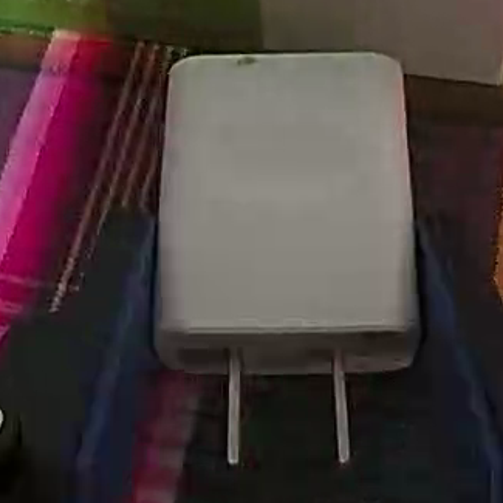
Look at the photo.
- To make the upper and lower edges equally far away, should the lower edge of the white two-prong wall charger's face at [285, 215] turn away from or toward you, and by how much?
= turn it away from me by 24°
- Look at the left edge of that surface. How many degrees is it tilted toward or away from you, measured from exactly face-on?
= away from me by 4°
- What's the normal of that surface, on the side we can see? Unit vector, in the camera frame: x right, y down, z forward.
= x=-0.10, y=-0.37, z=-0.93
